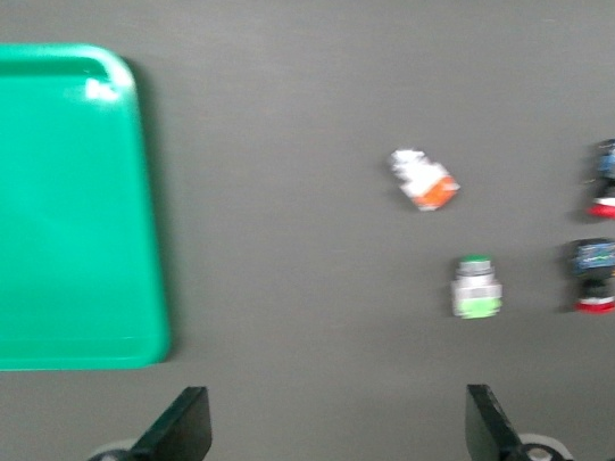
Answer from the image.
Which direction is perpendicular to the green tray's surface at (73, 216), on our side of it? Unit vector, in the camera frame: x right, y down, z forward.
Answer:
x=-0.14, y=0.19, z=-0.97
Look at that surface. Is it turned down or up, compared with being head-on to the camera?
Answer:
Down
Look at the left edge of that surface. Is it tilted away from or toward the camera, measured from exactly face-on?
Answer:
Away
